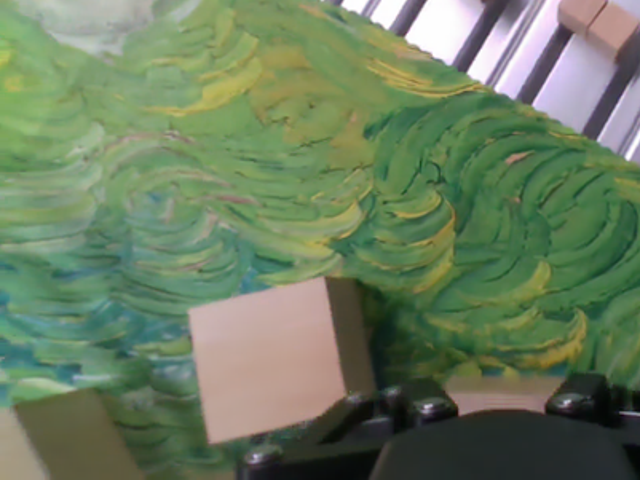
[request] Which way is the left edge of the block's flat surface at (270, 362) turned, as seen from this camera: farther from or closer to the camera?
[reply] Farther.
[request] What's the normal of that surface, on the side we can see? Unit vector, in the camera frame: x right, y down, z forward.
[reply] x=-0.28, y=-0.07, z=-0.96
